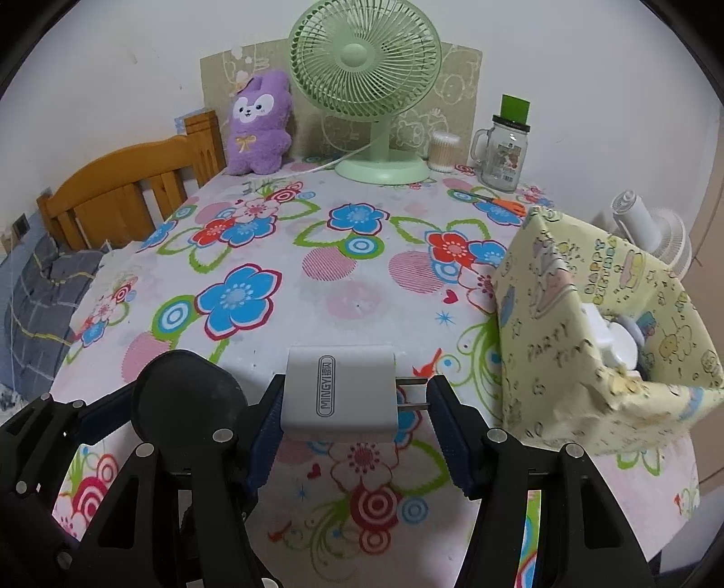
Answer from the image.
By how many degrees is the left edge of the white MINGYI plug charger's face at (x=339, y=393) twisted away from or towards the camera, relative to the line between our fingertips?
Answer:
2 deg away from the camera
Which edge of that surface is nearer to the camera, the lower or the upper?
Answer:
the lower edge
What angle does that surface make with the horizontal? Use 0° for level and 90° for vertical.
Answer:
6 deg
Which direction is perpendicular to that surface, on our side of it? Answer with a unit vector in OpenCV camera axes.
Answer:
x=-0.02, y=-0.64, z=-0.77
